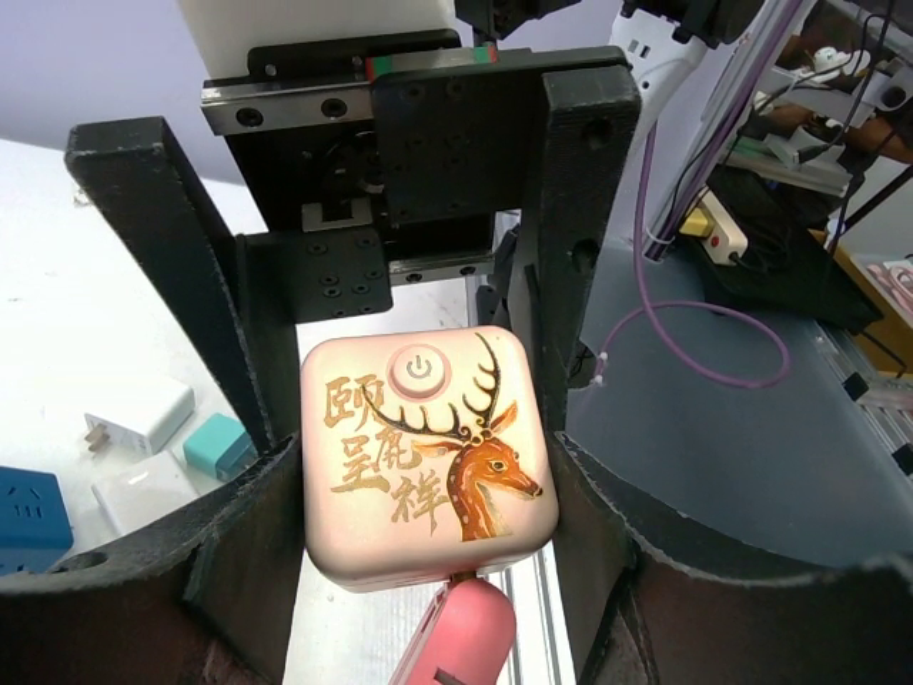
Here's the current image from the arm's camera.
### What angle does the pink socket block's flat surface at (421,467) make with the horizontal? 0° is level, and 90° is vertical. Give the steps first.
Normal (right, down, forward): x=0.08, y=-0.44, z=-0.89
Up: x=0.23, y=-0.71, z=-0.67
Result: 22°

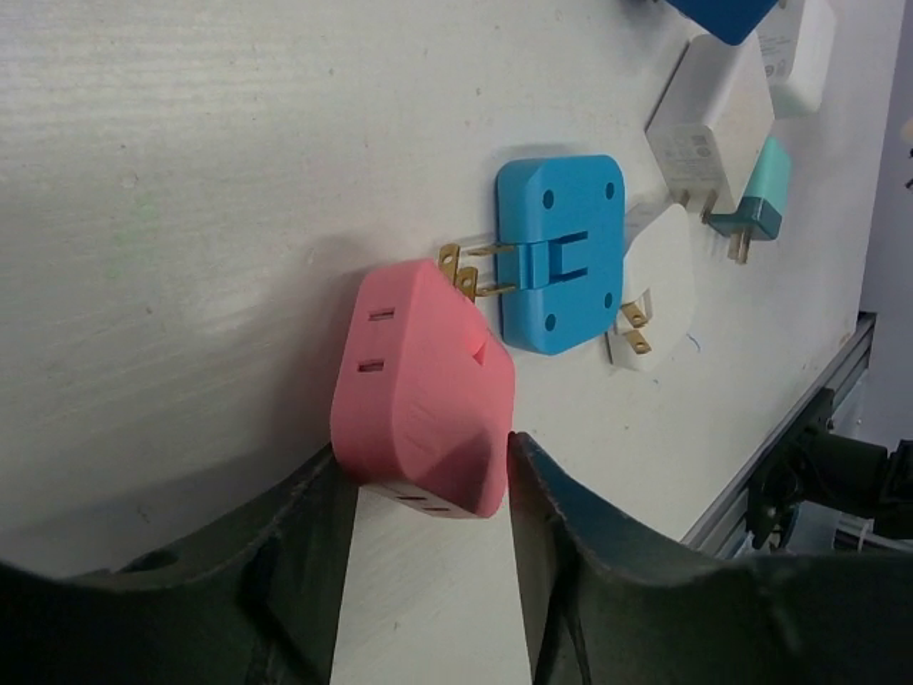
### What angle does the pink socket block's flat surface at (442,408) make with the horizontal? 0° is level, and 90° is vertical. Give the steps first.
Normal (right, down, forward): x=0.84, y=-0.08, z=-0.54
Up: x=0.69, y=0.17, z=-0.70
Result: 19°

